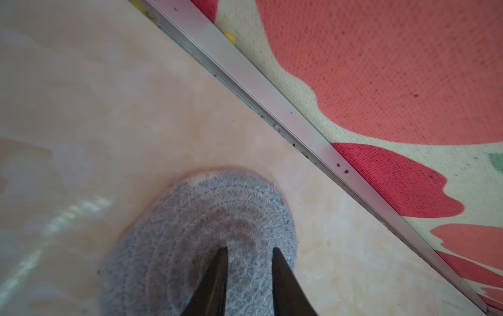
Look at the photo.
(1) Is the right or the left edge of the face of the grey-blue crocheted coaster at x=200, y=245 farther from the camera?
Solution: The right edge.
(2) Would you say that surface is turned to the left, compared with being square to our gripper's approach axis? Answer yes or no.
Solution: No.
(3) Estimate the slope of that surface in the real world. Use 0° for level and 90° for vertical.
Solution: 2 deg.
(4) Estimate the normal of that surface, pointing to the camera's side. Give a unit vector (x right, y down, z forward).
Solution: [0.48, -0.05, -0.88]
